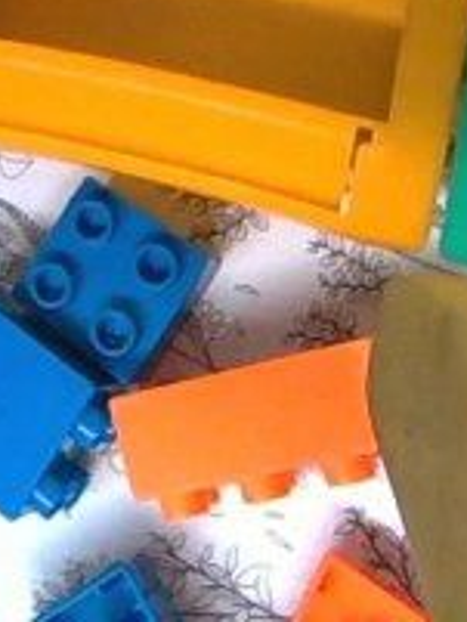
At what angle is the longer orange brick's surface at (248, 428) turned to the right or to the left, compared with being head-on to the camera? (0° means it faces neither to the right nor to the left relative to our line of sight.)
Left by 7 degrees.
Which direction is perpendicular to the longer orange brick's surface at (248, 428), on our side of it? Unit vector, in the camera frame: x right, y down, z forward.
x=-0.12, y=0.00, z=-0.99
